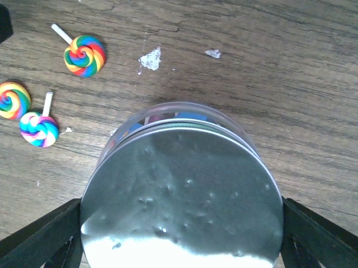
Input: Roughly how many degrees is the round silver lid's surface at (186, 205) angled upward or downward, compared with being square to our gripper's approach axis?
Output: 19° upward
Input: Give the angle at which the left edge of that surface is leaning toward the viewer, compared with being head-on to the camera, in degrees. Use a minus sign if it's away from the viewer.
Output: 2
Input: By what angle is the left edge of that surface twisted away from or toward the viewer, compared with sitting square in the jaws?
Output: 0°
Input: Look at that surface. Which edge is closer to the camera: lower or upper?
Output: the upper edge
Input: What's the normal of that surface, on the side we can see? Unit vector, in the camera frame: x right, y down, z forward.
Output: [0.00, 0.10, -1.00]
